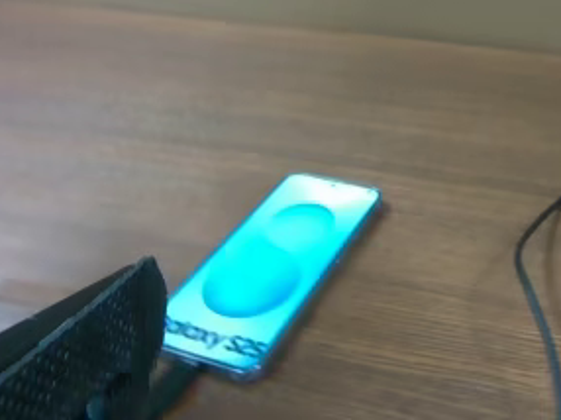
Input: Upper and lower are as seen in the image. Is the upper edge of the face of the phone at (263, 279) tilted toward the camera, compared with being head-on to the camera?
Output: No.
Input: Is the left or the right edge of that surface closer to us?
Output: The right edge.
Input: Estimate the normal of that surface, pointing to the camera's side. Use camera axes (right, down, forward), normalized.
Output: x=-0.14, y=-0.80, z=-0.59
